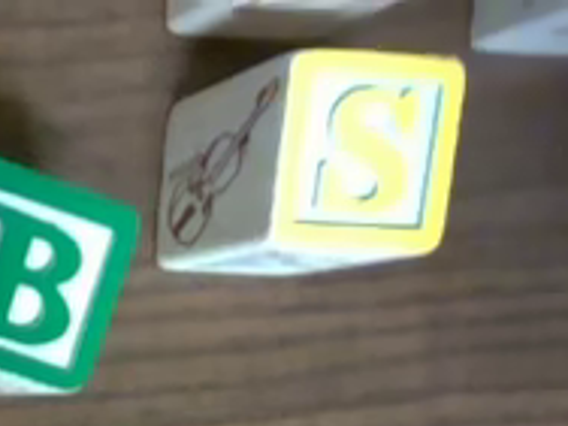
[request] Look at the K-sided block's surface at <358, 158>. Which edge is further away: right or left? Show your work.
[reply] Normal (right, down, forward): x=0.62, y=-0.09, z=-0.78
Result: right
